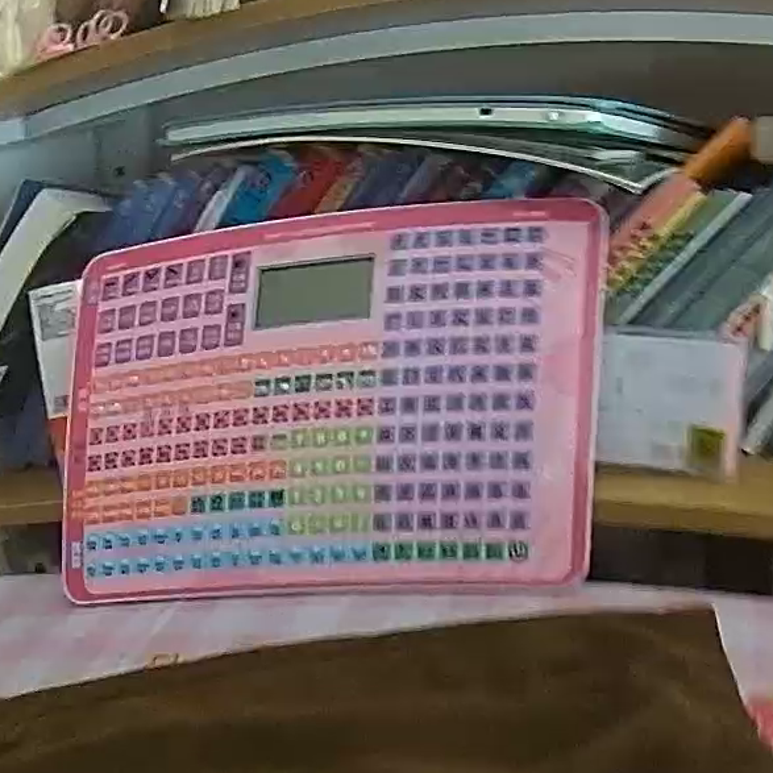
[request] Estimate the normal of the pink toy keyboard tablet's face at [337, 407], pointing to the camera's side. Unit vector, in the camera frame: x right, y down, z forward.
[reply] [-0.29, -0.19, -0.94]
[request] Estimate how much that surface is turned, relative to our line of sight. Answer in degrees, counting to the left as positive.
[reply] 20
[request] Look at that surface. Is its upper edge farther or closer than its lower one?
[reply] Farther
